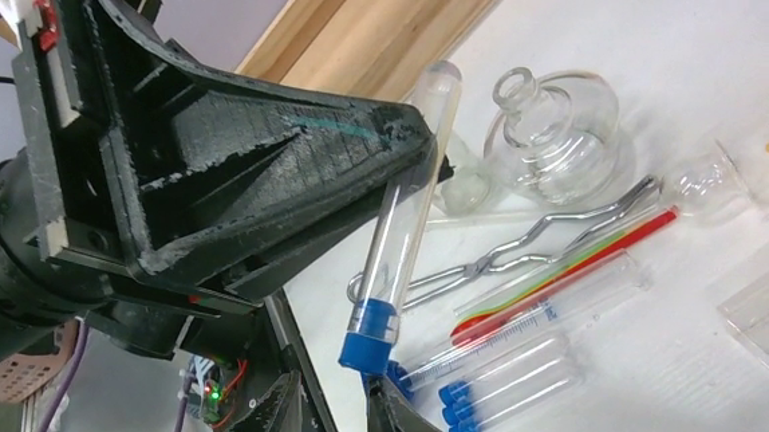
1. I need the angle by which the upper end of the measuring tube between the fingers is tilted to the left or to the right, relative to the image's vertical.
17 degrees to the right
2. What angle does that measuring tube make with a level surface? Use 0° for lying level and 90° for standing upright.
6 degrees
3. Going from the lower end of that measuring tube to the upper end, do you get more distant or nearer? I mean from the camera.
More distant
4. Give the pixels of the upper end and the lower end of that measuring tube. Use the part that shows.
(454, 63) and (357, 371)
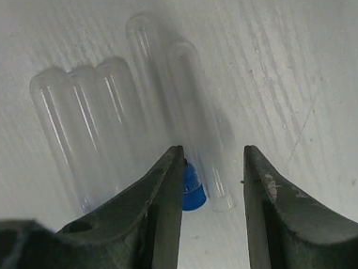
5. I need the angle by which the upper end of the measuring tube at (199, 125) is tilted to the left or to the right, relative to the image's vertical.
13 degrees to the left
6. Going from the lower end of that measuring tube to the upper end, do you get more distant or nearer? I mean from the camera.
Nearer
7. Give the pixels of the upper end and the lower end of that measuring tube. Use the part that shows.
(179, 40) and (220, 211)
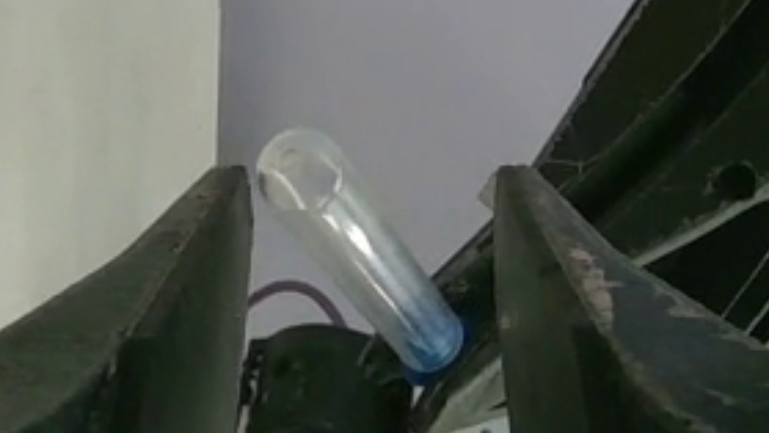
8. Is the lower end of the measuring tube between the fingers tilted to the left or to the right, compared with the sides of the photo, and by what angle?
38 degrees to the right
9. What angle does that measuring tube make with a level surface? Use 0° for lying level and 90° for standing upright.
13 degrees
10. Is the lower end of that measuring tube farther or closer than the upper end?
Farther
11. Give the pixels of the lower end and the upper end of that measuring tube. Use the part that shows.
(452, 359) and (276, 136)
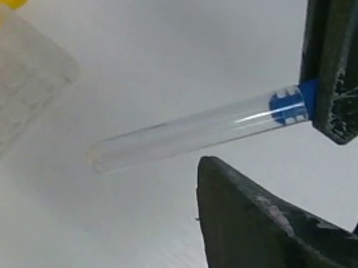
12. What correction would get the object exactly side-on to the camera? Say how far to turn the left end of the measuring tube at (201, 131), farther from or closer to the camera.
Turn it 2 degrees farther from the camera
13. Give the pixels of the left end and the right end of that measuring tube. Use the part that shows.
(89, 162) and (321, 98)
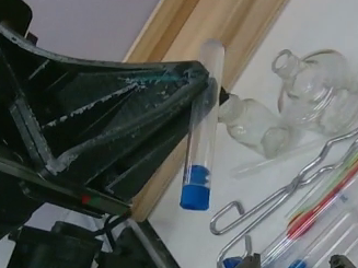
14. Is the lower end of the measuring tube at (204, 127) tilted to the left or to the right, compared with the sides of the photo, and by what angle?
9 degrees to the left
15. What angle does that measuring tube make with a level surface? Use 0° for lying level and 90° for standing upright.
5 degrees
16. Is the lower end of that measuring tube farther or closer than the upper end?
Closer
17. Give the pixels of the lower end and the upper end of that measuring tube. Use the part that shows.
(191, 210) and (218, 40)
